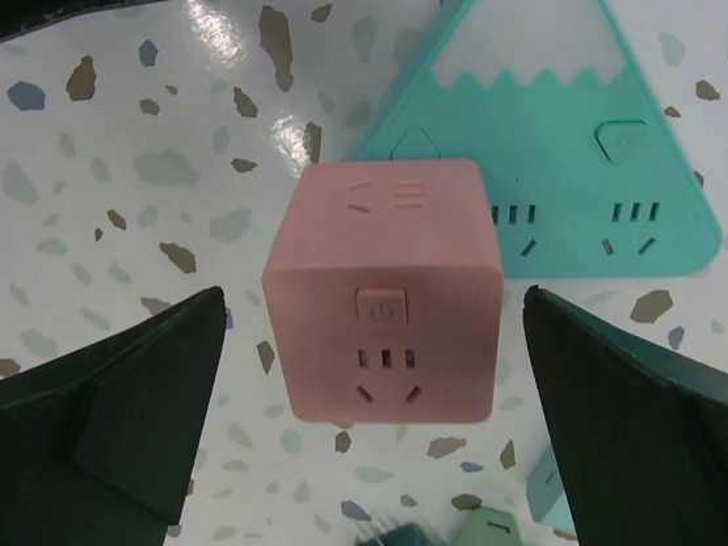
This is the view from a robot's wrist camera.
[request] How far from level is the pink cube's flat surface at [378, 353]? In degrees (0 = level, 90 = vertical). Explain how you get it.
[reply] Normal (right, down, forward): x=-0.07, y=0.58, z=-0.81
Up: x=-0.09, y=0.41, z=-0.91
Result: 11 degrees
